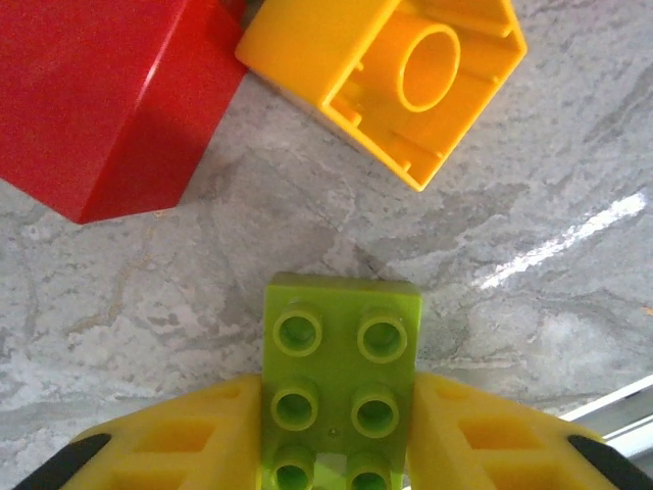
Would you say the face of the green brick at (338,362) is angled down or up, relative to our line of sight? down
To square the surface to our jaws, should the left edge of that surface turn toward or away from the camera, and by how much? turn it toward the camera by 2°
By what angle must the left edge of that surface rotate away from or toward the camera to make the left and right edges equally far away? turn it toward the camera by 2°
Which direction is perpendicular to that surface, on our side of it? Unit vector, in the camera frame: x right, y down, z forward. [-0.06, 0.16, -0.99]
